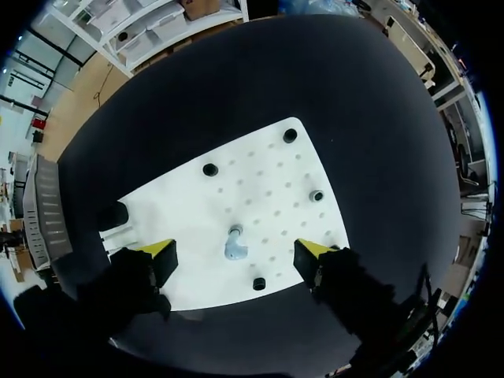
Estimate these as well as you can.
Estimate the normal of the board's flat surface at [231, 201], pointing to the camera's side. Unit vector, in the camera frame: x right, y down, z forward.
x=-0.04, y=-0.02, z=-1.00

